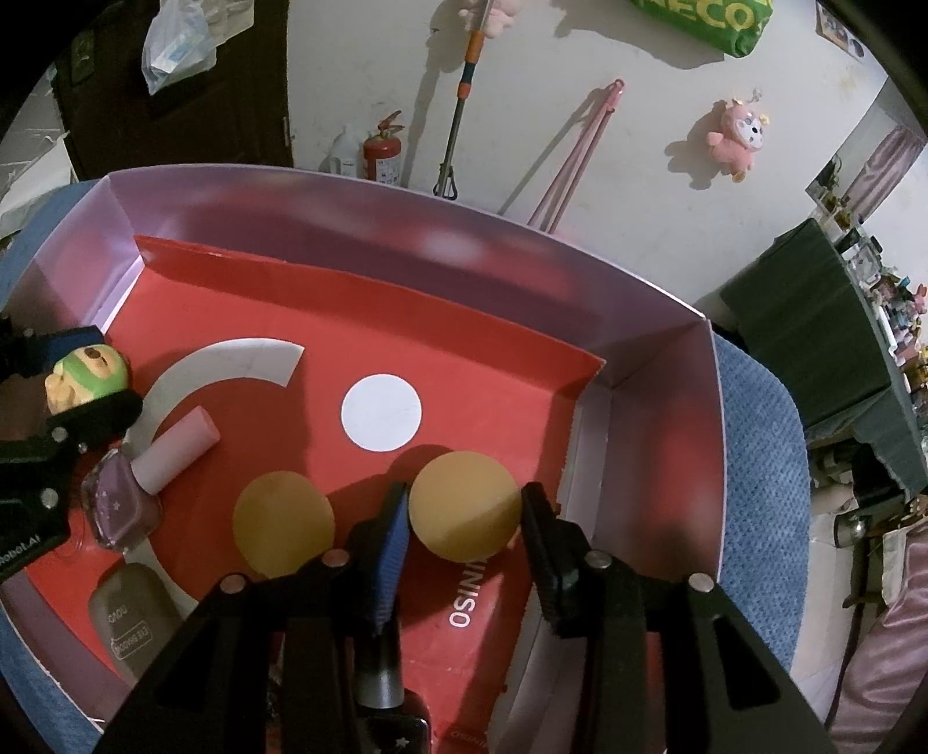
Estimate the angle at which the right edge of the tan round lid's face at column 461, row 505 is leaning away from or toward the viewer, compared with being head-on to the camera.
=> toward by 2°
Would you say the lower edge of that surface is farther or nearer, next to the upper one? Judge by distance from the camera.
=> nearer
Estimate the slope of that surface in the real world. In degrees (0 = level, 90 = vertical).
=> 12°
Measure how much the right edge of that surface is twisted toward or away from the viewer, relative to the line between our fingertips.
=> toward by 2°
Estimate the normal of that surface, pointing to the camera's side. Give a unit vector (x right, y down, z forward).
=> x=-0.03, y=-0.50, z=-0.86
